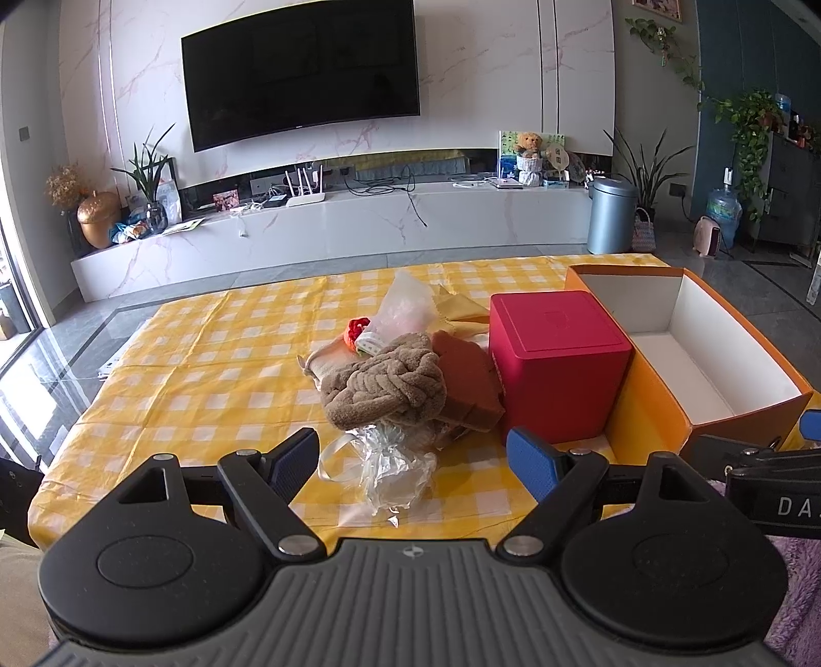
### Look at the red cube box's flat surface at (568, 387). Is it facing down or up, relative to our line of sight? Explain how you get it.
Normal (right, down, forward): (0.01, 0.54, -0.84)
Result: down

